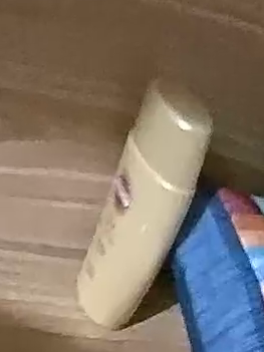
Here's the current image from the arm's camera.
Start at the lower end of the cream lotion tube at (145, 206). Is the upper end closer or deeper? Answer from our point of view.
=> Closer
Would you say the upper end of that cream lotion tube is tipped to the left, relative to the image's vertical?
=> No
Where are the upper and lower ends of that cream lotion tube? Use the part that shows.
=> (185, 88) and (95, 321)
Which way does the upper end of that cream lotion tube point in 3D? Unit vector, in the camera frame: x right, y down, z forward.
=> (0.32, -0.82, -0.47)
